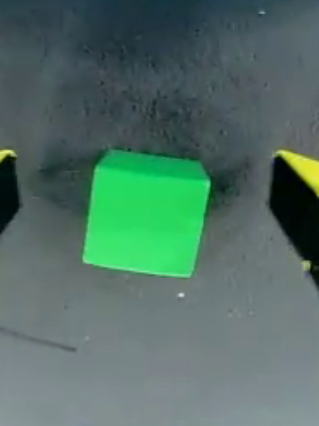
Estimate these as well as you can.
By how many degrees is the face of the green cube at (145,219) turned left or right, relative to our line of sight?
1 degree right
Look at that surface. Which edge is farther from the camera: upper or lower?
The lower edge
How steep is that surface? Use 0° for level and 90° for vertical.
5 degrees
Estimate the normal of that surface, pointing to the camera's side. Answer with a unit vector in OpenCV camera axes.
[0.05, 0.30, -0.95]
